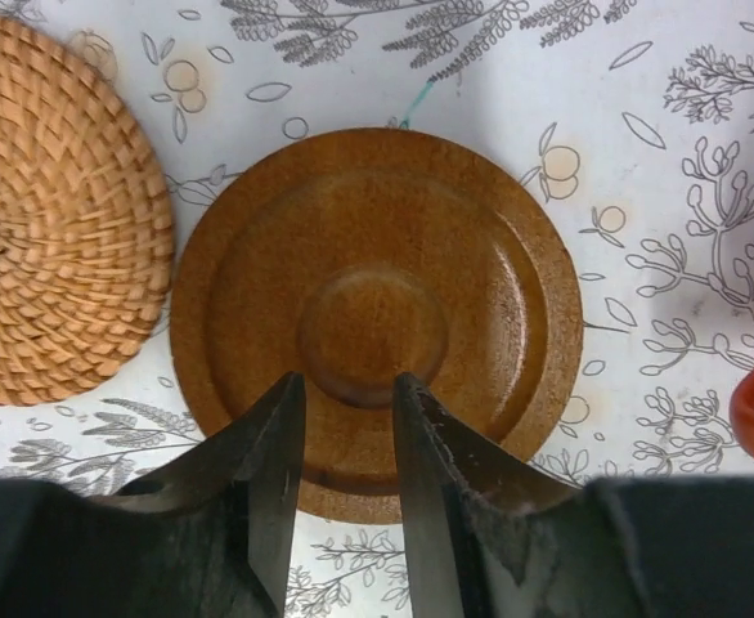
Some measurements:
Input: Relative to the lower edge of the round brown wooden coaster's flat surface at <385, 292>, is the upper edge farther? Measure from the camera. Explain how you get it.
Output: Normal (right, down, forward): [-0.05, 0.26, -0.96]
Result: No.
